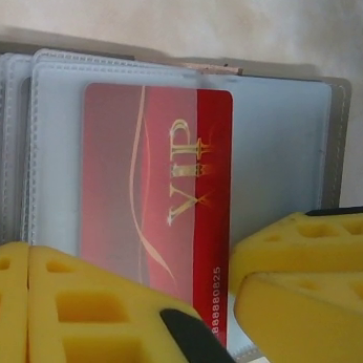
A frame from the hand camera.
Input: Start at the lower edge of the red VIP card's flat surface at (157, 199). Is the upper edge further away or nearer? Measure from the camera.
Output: nearer
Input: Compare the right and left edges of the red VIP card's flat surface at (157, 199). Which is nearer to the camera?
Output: left
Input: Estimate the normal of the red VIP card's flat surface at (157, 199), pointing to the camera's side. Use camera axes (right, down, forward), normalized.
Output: x=0.73, y=0.15, z=-0.67
